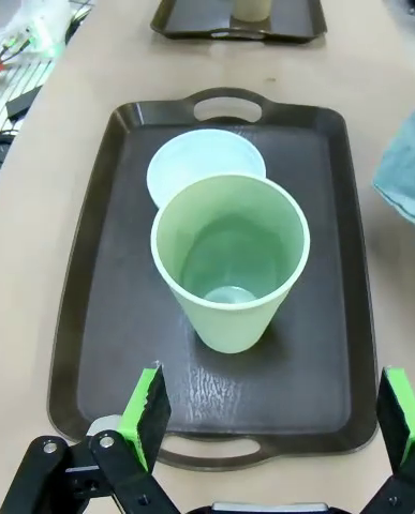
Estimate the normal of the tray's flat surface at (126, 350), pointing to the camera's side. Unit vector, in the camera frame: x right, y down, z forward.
x=-0.05, y=-0.45, z=-0.89
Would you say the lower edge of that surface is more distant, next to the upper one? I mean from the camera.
no
